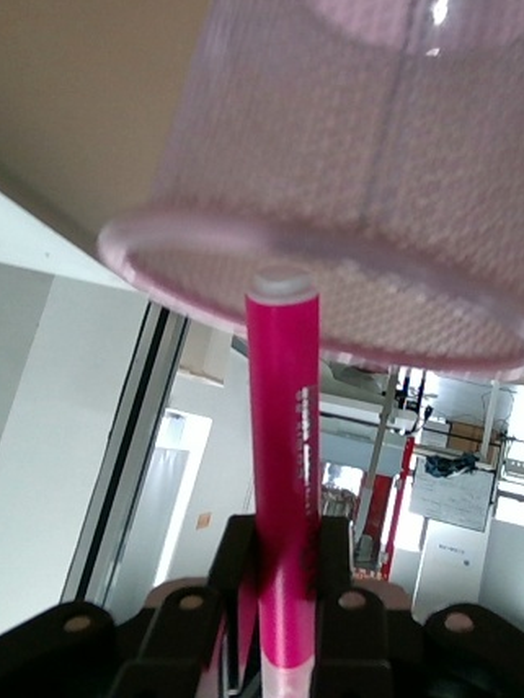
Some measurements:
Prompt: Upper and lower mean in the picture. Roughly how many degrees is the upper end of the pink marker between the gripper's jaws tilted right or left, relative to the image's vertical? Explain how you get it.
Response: Ends: upper (284, 268); lower (285, 697)
Result: 0 degrees

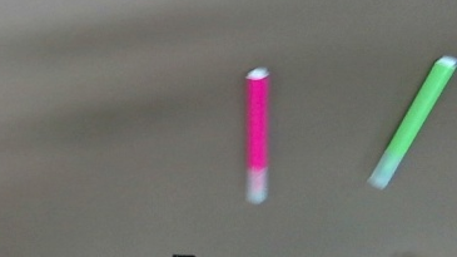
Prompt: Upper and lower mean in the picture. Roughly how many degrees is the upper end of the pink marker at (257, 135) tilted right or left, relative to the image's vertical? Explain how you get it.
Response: Ends: upper (257, 68); lower (256, 204)
Result: 0 degrees

